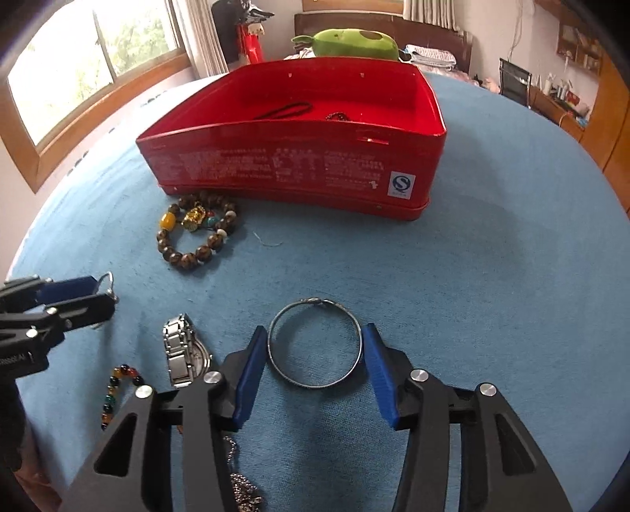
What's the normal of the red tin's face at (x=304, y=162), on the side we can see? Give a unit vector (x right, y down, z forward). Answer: (-0.26, 0.80, -0.54)
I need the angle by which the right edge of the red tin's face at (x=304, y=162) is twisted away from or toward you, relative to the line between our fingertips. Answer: 15 deg toward
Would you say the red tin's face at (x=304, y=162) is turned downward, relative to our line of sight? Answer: yes
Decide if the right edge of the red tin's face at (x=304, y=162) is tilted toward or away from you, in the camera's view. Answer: toward
